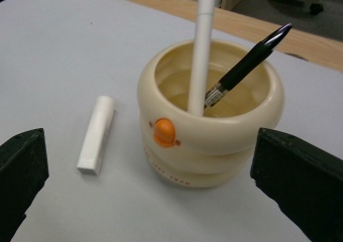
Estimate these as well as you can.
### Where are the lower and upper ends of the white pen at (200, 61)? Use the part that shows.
(195, 116) and (206, 0)

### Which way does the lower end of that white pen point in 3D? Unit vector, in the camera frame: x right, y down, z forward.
[-0.09, 1.00, 0.01]

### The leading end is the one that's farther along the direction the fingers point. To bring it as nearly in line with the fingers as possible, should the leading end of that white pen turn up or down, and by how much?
Turn it down by 74°.

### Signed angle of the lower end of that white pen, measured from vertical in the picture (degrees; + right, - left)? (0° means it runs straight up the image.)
-5

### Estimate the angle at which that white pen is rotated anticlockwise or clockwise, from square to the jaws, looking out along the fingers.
Clockwise by 5°.

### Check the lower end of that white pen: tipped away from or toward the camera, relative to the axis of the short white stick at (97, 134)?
Away from the camera.

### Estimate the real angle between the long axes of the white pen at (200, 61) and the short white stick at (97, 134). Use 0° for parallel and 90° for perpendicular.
33°.

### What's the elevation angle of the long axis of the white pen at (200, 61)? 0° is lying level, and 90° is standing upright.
36°.

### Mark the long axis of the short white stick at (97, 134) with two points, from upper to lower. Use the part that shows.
(107, 96) and (86, 173)

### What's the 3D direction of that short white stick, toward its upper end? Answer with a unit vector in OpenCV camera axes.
[0.06, -0.84, 0.54]

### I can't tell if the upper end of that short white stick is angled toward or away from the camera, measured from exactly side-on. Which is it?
Away from the camera.

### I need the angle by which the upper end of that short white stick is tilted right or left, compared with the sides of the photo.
Right by 15°.

